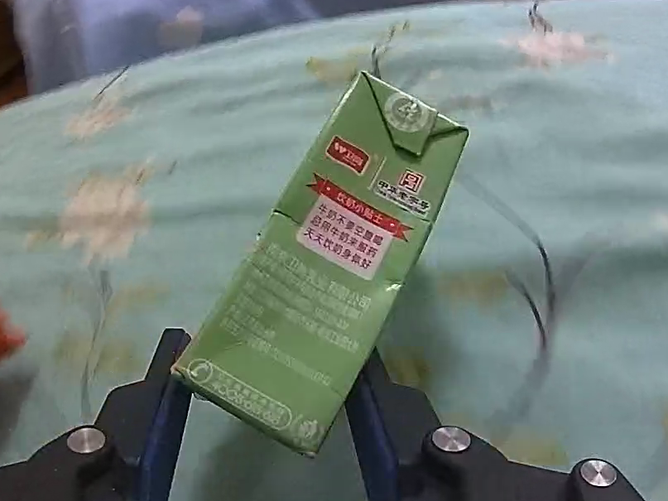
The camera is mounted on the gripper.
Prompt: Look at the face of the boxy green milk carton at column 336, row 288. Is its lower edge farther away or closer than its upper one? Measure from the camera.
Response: Closer

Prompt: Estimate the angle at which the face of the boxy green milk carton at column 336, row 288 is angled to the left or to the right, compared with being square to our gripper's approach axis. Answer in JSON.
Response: {"direction": "none", "degrees": 0}

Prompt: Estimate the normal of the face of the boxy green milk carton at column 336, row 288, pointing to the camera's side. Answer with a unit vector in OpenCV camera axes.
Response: x=0.14, y=-0.27, z=-0.95

